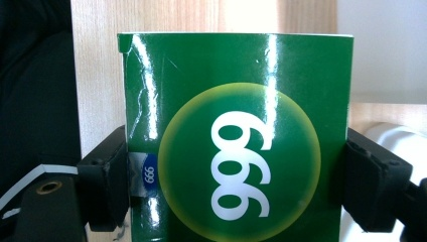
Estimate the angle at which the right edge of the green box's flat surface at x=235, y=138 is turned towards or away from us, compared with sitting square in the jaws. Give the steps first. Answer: Normal (right, down, forward): x=0.02, y=0.14, z=-0.99
Line between the fingertips: x=1.00, y=0.01, z=0.01
Result: away by 1 degree
